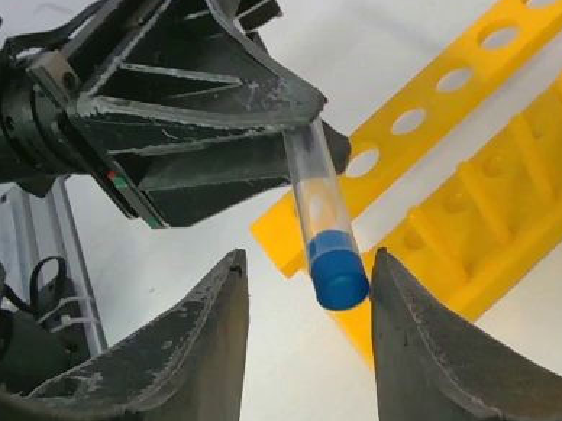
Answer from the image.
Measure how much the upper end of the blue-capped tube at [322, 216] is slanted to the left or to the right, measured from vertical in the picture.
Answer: 13° left
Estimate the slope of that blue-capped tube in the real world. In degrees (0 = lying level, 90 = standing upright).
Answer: 6°
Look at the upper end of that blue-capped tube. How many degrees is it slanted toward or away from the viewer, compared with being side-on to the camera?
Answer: 51° away
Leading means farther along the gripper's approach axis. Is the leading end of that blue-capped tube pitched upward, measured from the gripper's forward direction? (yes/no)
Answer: no
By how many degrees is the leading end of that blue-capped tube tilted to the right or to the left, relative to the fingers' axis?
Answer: 8° left
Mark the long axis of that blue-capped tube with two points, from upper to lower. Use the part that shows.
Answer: [300, 123] and [345, 309]
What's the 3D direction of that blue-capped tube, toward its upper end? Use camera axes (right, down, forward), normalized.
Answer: (-0.10, -0.63, 0.77)
